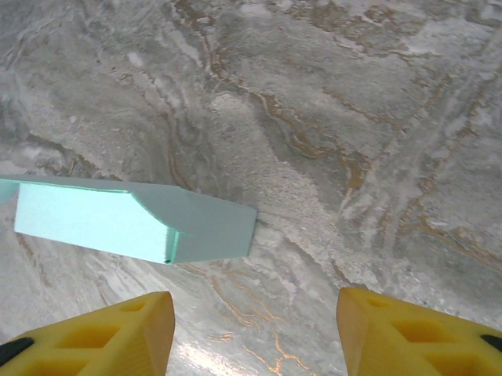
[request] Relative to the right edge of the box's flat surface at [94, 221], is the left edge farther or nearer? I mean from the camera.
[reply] farther
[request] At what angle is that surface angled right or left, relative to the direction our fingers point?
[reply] left by 26°
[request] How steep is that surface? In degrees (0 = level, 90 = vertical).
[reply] 6°
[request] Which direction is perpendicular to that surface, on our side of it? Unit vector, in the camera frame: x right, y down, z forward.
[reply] (-0.40, -0.09, -0.91)
